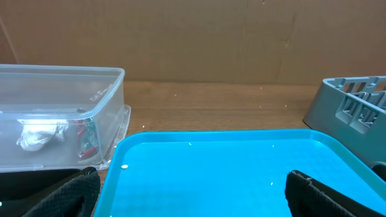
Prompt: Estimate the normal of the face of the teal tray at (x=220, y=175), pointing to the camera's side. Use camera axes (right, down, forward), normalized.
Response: x=0.06, y=-0.86, z=-0.51

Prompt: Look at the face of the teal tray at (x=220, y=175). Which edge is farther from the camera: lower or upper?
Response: Upper

